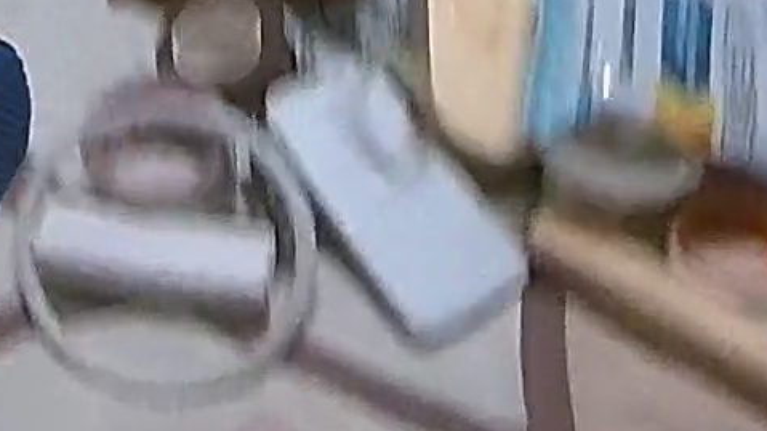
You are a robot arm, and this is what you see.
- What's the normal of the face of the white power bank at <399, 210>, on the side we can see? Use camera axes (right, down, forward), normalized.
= [0.16, -0.44, -0.88]
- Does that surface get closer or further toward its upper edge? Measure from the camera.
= Further.
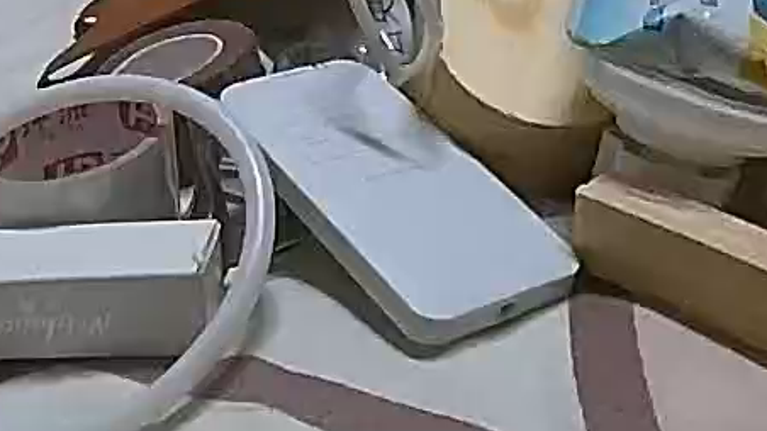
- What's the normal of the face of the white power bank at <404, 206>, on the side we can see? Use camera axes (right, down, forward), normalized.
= [0.14, -0.78, -0.61]
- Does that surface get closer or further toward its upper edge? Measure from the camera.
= Further.
